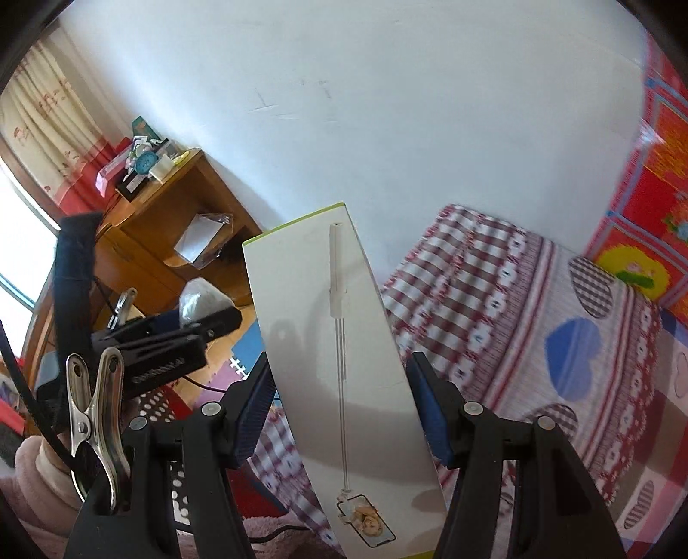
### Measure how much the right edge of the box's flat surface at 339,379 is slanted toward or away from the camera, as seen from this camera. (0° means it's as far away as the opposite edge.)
9 degrees toward the camera

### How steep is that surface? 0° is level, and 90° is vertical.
18 degrees

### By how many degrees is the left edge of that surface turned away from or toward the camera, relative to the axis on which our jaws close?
8 degrees away from the camera

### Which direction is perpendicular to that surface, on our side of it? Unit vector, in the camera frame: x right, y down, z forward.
(-0.13, -0.29, -0.95)

